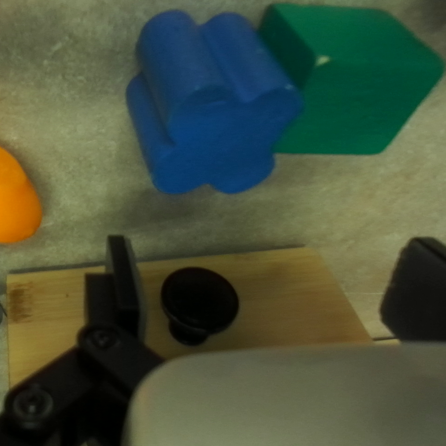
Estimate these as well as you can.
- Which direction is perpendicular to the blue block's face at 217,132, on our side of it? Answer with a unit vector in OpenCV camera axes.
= x=0.29, y=0.75, z=-0.59
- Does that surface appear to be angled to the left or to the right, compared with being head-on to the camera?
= Right
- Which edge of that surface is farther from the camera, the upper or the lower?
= Lower
